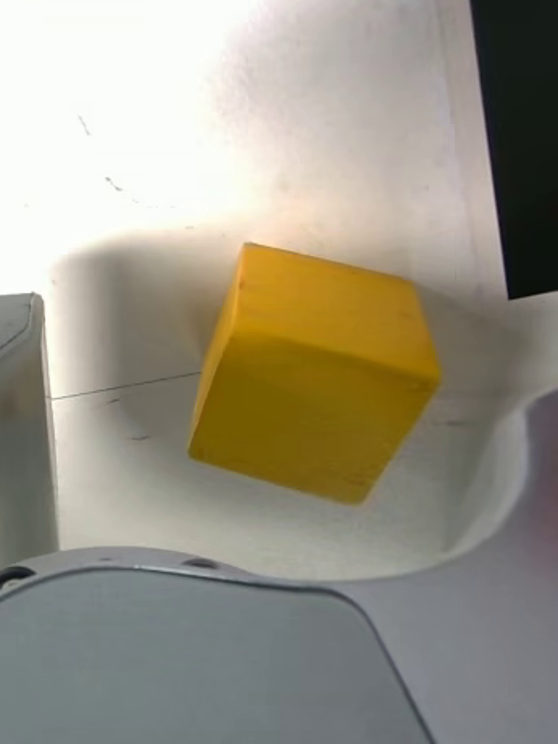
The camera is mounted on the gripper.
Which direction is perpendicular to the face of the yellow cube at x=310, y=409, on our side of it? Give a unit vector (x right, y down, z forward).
(-0.09, 0.52, -0.85)
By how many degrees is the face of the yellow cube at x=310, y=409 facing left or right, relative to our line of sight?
left by 4 deg
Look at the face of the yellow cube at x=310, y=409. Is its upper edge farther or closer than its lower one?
closer
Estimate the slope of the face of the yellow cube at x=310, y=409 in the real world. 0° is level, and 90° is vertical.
6 deg
